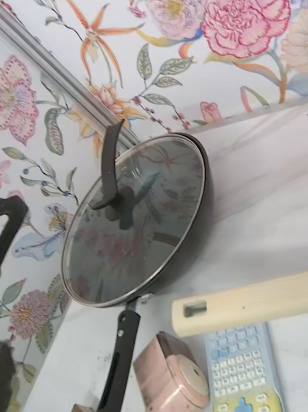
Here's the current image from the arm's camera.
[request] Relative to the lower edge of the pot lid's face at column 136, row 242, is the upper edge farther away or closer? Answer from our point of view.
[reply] Farther away.
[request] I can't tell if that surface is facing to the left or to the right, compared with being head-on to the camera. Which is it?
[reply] Left.
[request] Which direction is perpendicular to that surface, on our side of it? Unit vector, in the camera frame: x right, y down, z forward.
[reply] [-0.56, -0.60, -0.57]
